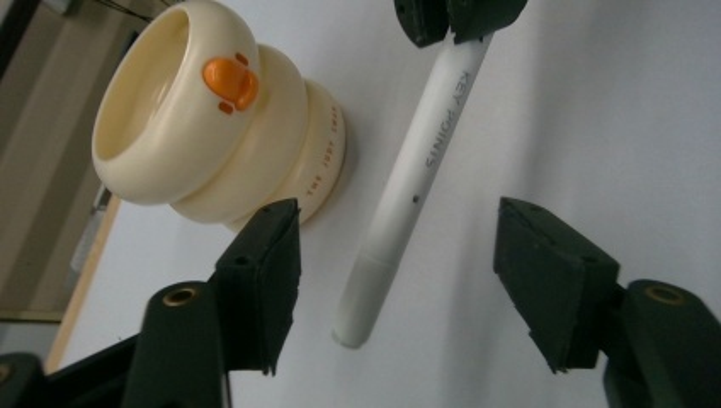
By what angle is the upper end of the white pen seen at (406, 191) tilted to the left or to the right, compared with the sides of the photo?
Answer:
Right by 22 degrees
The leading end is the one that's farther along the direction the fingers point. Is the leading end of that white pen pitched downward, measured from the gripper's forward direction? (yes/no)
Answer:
No
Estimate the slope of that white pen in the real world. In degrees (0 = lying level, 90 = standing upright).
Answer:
5 degrees
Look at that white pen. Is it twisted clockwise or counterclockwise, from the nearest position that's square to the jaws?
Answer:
CW
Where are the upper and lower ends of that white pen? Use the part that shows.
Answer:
(471, 28) and (344, 345)
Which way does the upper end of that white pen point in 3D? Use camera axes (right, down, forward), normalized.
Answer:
x=0.37, y=-0.93, z=-0.01
